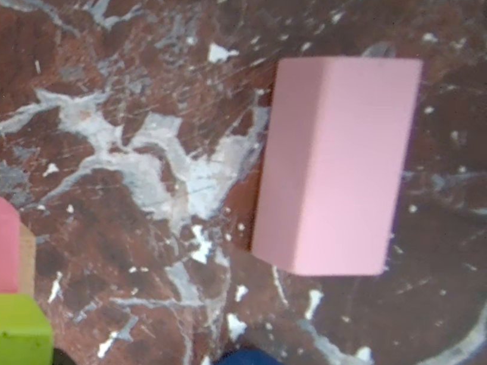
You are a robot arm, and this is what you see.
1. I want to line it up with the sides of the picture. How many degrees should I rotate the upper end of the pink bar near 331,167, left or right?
turn it left by 2 deg
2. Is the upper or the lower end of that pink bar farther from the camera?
the lower end
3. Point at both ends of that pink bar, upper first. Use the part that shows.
334,56 and 328,280
